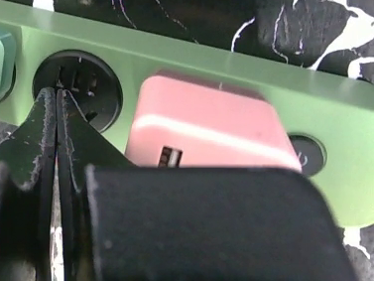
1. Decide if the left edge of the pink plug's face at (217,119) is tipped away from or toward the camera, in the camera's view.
Toward
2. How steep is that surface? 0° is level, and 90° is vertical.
89°
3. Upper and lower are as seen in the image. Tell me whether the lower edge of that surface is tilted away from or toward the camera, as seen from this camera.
Toward
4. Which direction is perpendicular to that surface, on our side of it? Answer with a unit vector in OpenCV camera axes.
x=0.28, y=-0.84, z=-0.46
